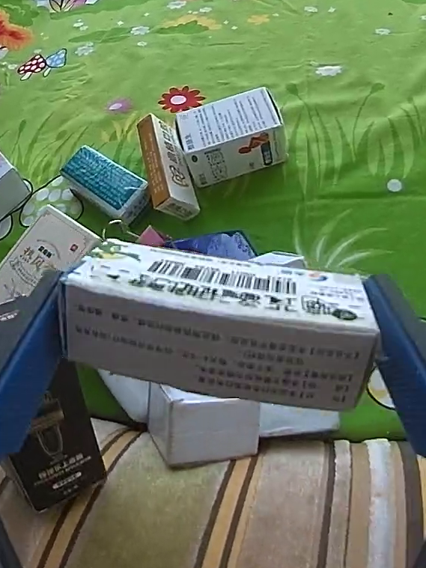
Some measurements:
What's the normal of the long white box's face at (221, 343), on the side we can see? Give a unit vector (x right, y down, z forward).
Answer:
x=-0.18, y=0.42, z=-0.89
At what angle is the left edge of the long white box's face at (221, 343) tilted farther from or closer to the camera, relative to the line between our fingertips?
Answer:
farther from the camera by 10°
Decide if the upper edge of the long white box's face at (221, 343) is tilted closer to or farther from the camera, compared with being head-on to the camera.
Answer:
closer to the camera
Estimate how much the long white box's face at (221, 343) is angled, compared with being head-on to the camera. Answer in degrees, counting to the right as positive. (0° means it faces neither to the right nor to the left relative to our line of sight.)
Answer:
-11
